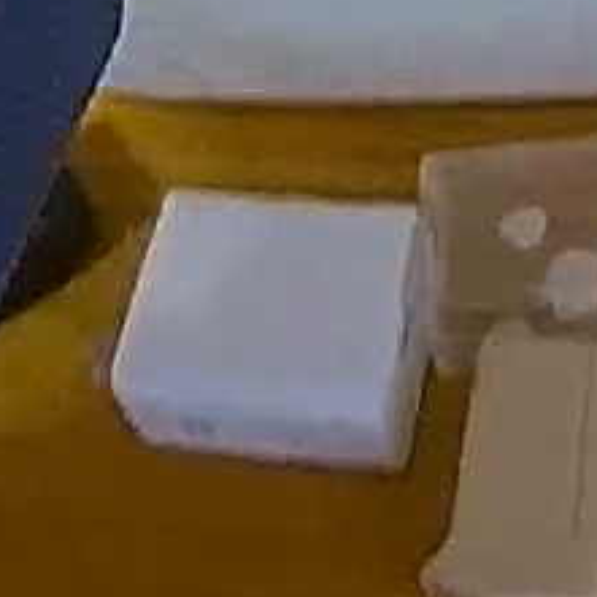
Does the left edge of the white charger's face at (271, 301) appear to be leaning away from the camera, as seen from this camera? Yes.
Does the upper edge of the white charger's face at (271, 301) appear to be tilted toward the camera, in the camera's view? No.
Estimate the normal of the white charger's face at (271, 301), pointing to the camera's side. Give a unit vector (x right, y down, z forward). (-0.22, -0.50, -0.83)
